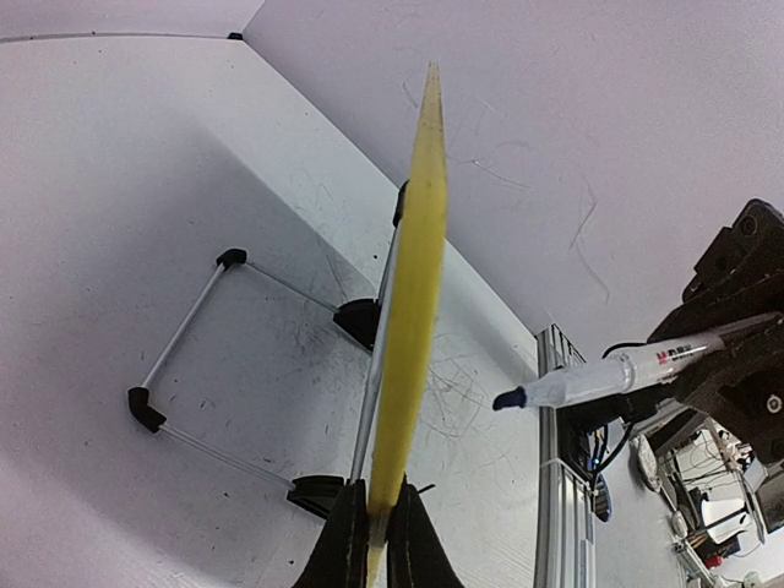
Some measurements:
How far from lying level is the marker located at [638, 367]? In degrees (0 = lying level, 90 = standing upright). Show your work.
Ends: right [782, 313]; left [493, 407]
Axis, left to right (right, down, forward): x=0.98, y=-0.12, z=0.18
Up: x=0.66, y=-0.56, z=-0.50
Result: 39°.

